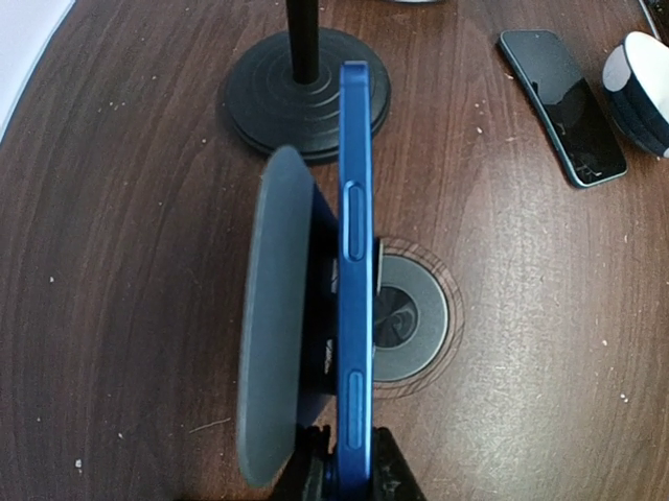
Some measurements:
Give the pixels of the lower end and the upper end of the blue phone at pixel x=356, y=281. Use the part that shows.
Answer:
x=352, y=500 and x=356, y=62
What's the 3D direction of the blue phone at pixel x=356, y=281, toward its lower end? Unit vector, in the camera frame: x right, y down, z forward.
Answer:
(-0.02, 0.98, -0.20)
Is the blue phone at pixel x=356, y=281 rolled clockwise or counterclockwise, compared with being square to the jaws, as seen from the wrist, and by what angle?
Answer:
clockwise by 1°
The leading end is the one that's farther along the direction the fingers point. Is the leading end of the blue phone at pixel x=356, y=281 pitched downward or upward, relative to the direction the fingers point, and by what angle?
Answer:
upward by 56°
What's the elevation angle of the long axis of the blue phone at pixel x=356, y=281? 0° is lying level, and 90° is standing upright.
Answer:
1°
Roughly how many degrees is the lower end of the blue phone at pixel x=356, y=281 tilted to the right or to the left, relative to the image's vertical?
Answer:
to the left by 1°
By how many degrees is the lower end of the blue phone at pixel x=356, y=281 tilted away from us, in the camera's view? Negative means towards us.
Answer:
-10
